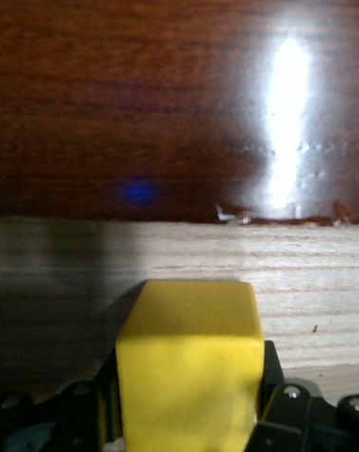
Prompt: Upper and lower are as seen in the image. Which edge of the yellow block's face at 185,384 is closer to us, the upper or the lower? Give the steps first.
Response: Normal (right, down, forward): [-0.03, 0.17, -0.98]
Result: Upper

